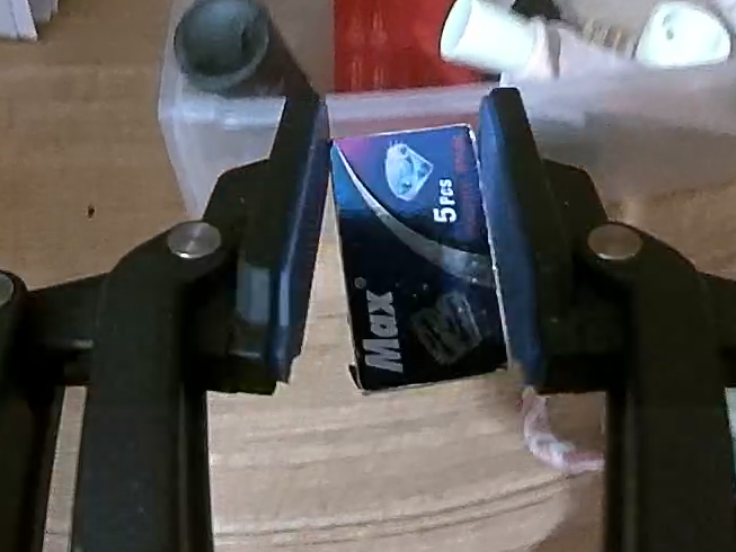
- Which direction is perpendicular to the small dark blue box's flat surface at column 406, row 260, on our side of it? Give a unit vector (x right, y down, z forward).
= (0.01, 0.01, -1.00)
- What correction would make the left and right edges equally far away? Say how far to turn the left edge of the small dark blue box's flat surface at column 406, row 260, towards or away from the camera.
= turn it 4 deg away from the camera
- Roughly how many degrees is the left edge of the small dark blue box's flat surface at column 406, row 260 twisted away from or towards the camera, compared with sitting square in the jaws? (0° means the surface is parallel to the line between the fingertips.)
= 3 deg towards
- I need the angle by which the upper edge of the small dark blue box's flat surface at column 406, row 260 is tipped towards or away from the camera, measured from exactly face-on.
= 1 deg away
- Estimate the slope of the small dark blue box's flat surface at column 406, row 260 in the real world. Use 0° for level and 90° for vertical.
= 26 deg
